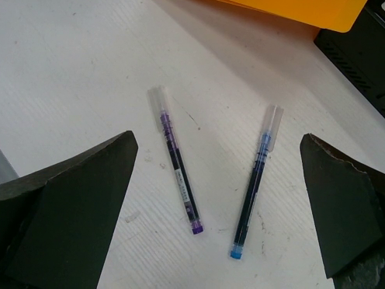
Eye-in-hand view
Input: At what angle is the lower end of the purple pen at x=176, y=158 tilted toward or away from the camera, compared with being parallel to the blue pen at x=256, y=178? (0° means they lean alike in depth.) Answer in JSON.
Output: {"direction": "toward", "degrees": 6}
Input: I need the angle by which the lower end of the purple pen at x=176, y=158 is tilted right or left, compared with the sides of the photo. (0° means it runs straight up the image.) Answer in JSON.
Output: {"direction": "right", "degrees": 16}
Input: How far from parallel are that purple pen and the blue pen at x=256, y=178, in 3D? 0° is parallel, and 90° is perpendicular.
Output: 36 degrees.
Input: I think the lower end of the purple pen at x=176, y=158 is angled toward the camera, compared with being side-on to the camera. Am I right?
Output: Yep.
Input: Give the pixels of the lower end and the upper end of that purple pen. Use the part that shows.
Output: x=198, y=233 and x=156, y=87
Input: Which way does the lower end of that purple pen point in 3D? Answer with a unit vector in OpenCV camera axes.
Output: (0.29, 0.93, -0.22)
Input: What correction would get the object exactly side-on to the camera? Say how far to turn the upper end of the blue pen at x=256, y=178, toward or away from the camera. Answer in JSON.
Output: {"turn": "toward", "degrees": 7}
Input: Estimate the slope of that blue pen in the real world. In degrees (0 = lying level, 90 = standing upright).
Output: 3 degrees.
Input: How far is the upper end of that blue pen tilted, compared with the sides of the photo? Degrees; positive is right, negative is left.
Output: 15
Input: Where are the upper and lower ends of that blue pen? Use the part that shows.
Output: x=276, y=105 and x=234, y=258
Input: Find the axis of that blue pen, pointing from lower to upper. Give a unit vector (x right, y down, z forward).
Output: (0.32, -0.93, 0.15)
